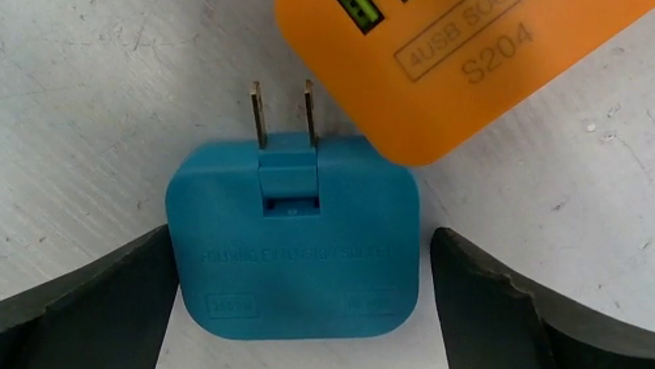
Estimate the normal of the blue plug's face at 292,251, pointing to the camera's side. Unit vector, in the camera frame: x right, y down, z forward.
[-0.04, 0.37, -0.93]

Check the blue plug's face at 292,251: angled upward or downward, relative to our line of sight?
Down.

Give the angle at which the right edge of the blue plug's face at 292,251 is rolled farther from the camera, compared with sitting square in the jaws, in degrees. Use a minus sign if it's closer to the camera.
-2

